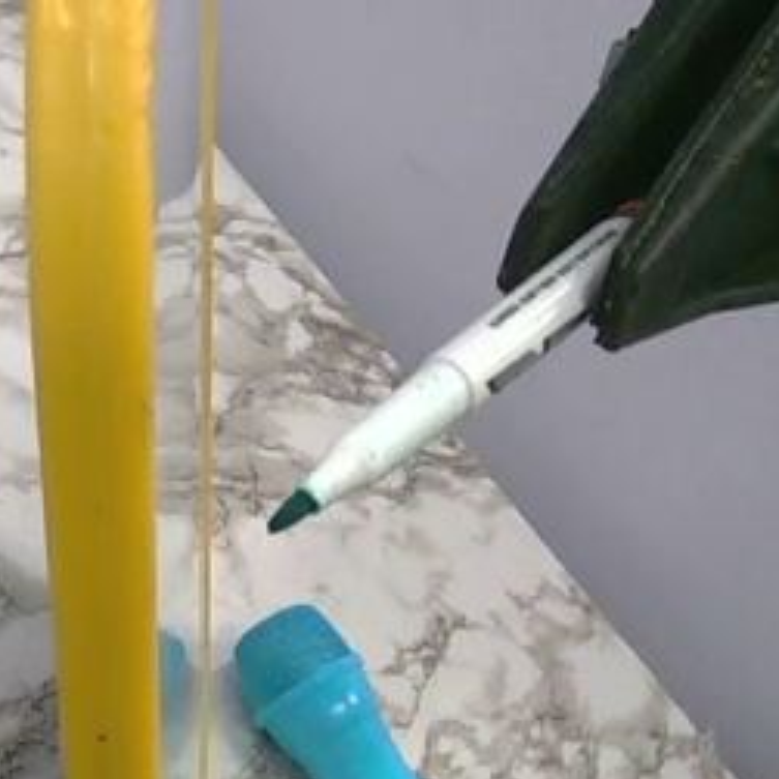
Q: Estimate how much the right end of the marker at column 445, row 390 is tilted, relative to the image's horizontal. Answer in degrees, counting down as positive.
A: -39
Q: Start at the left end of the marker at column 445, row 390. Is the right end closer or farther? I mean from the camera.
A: farther
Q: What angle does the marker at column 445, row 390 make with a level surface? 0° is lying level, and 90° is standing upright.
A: 31°
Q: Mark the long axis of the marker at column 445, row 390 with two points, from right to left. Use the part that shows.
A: column 641, row 231 and column 270, row 531
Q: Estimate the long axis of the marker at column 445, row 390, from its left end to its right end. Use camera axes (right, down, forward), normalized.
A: x=0.64, y=-0.49, z=0.59
